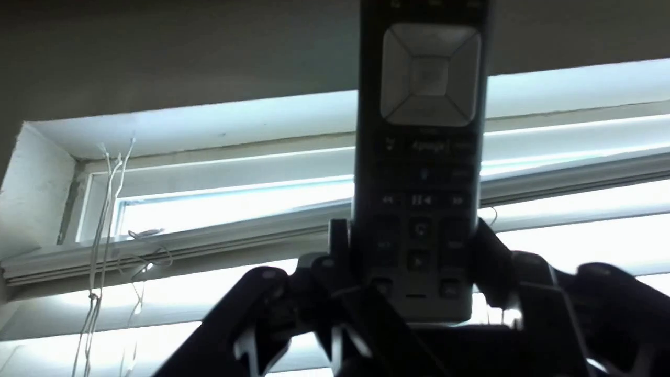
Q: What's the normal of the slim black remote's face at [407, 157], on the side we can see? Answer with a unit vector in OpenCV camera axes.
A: x=-0.02, y=0.13, z=-0.99
